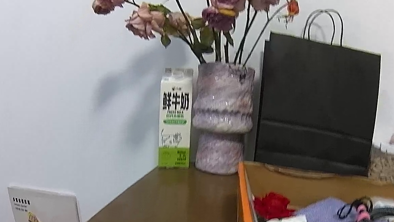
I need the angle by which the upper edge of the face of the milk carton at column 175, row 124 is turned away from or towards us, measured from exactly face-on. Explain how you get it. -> Normal (right, down, forward): [0.03, 0.03, -1.00]
Result: 5° towards us
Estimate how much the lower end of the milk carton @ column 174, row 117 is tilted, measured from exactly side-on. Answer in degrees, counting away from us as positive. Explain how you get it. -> Ends: lower column 173, row 167; upper column 177, row 67
Axis, upper to lower (right, down, forward): [-0.04, 1.00, 0.02]
Result: 3
